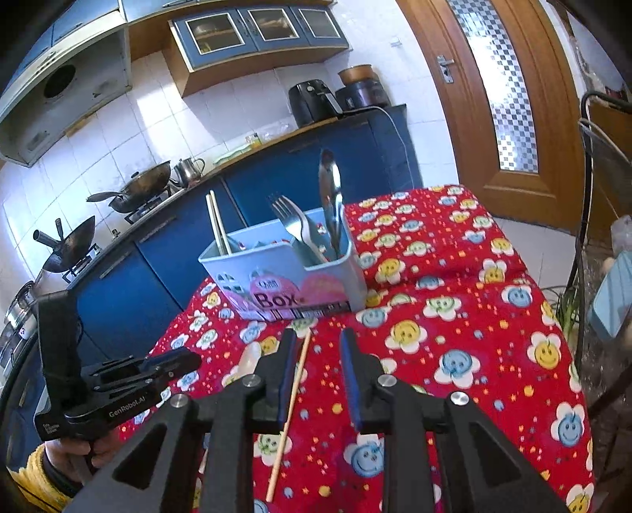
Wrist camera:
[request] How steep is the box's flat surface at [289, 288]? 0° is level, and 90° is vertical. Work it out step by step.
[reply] Normal (right, down, forward): (-0.15, 0.57, -0.81)
Up: (-0.37, -0.81, -0.46)
Result: 88°
